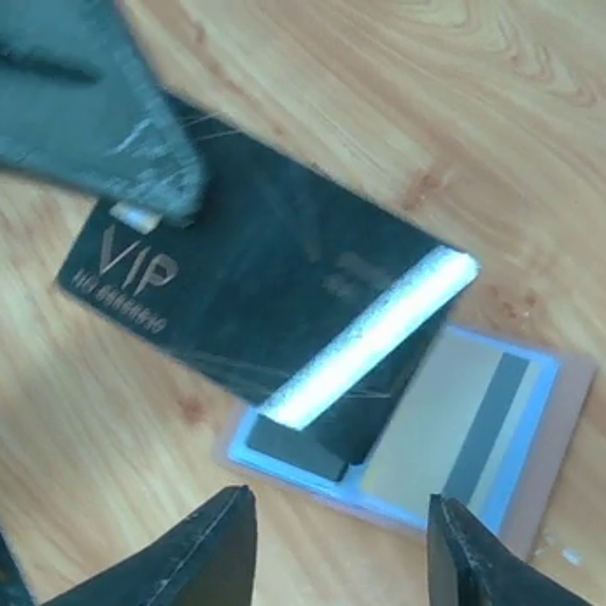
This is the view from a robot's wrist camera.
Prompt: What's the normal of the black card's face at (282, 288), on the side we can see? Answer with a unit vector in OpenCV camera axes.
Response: [-0.21, -0.17, -0.96]

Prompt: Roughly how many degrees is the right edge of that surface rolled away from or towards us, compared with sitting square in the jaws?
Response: towards us by 7°

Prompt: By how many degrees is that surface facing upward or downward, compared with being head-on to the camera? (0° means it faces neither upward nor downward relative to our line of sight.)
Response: upward by 11°

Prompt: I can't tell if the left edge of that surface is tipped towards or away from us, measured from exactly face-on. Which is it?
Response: away from us

